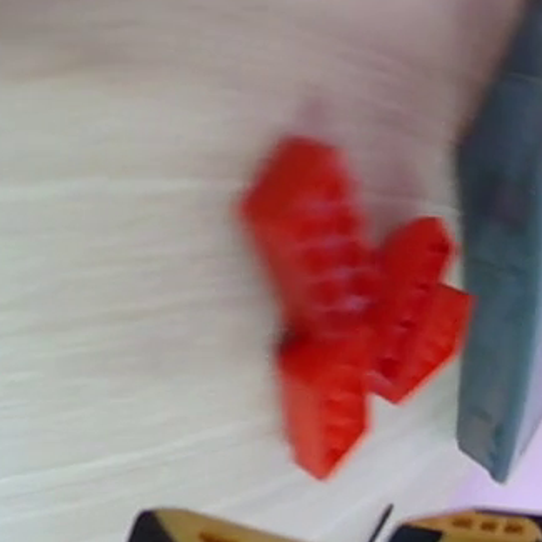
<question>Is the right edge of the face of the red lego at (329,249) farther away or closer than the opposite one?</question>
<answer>Farther away</answer>
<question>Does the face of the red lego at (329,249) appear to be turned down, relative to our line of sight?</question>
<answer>Yes</answer>
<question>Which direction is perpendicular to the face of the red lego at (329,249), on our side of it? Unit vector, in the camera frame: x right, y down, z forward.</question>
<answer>[0.71, 0.36, -0.61]</answer>
